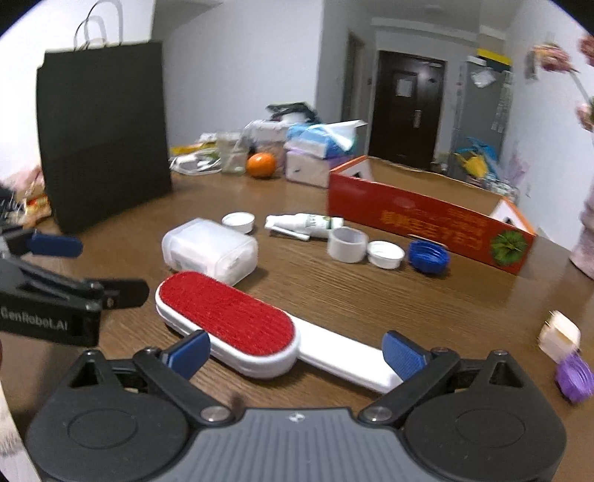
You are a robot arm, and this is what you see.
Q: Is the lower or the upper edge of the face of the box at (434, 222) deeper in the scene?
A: Lower
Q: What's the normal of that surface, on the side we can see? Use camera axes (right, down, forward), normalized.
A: [-0.46, 0.44, -0.77]
